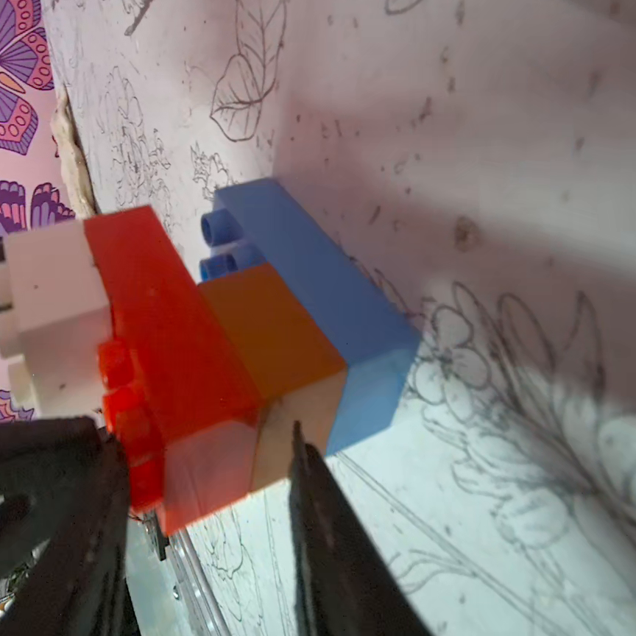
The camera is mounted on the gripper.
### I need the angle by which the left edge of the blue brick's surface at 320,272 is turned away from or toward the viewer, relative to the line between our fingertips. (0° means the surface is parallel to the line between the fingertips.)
toward the viewer by 2 deg

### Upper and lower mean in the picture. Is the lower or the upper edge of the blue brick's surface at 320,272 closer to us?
the lower edge

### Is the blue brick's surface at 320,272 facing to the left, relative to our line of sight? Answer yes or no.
no

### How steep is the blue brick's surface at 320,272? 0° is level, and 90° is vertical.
89 deg

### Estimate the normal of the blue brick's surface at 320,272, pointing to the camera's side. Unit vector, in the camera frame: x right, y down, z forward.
(0.17, -0.68, -0.71)

